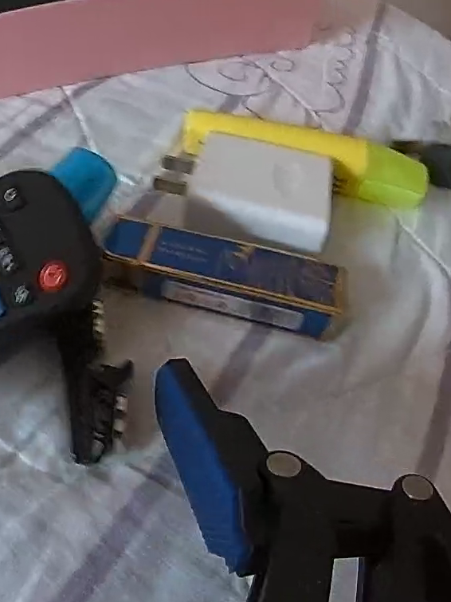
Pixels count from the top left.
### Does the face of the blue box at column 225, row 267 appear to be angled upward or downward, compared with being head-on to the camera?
Up.

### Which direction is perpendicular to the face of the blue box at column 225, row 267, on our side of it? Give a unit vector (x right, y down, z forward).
(0.17, -0.59, -0.79)

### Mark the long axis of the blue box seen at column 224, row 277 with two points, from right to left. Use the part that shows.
column 343, row 309 and column 104, row 245

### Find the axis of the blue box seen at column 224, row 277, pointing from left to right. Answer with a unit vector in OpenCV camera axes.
(0.96, 0.27, 0.01)

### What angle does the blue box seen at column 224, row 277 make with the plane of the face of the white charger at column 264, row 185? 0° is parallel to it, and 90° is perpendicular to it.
1 deg.

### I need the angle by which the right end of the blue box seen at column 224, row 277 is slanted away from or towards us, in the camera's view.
0 deg.

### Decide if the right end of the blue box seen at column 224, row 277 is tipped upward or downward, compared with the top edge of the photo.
Down.

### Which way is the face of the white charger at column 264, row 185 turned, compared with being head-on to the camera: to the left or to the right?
Right.

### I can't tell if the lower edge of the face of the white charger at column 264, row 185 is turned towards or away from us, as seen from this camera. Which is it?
Towards.

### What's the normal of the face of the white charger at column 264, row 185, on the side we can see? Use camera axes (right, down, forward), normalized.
(0.14, -0.55, -0.82)

